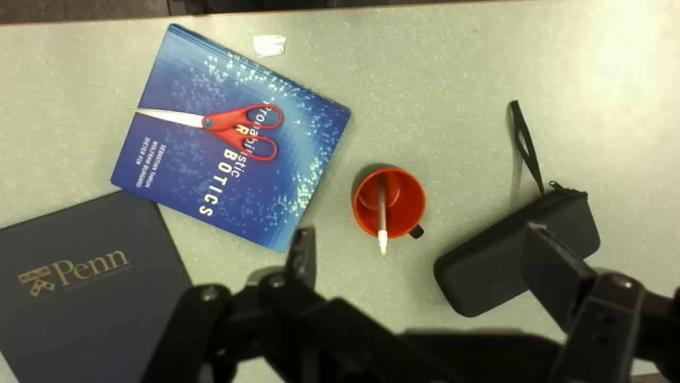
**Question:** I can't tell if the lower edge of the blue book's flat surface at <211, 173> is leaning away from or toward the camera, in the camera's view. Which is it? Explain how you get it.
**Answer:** Normal (right, down, forward): [0.08, 0.26, -0.96]
Result: away from the camera

